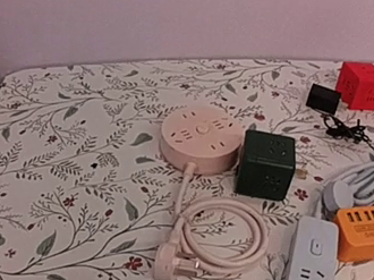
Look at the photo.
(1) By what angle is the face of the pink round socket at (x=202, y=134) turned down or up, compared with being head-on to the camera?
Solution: 50° up
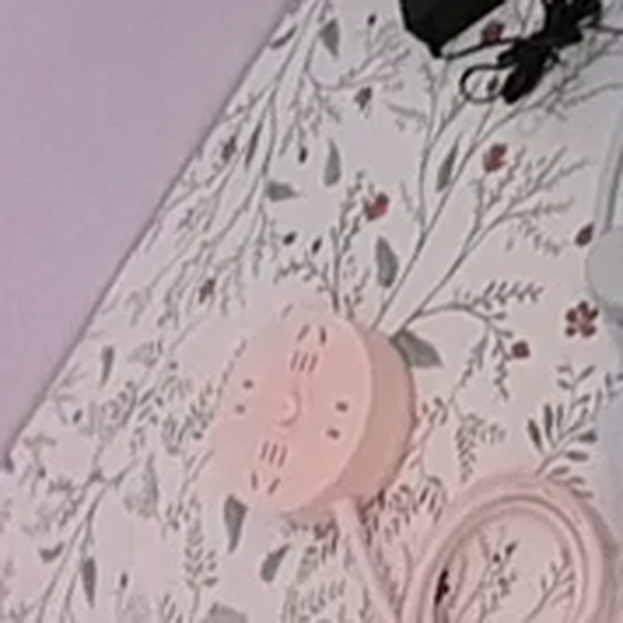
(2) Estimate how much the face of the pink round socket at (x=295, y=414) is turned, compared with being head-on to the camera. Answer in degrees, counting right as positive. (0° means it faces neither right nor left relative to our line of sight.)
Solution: -47
